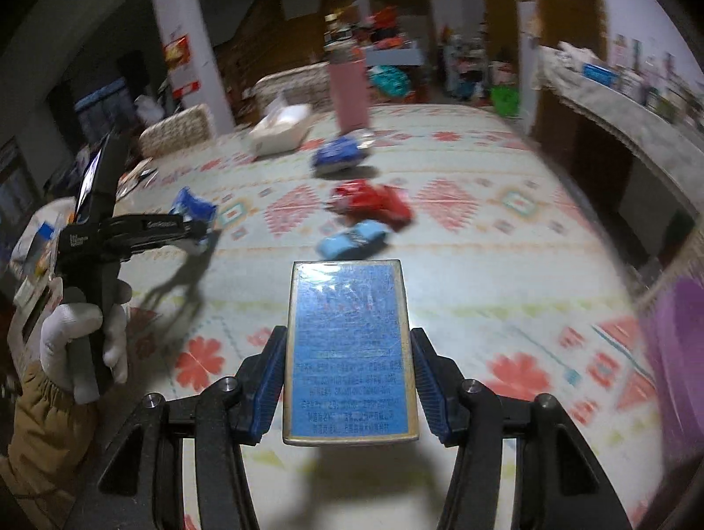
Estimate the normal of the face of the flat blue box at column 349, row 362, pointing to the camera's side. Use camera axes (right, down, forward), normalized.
[0.01, -0.59, -0.81]
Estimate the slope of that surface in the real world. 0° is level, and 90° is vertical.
12°
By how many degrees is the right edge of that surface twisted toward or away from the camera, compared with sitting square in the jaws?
0°
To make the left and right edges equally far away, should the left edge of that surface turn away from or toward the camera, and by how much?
0°
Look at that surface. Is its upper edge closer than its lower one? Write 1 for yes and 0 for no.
0
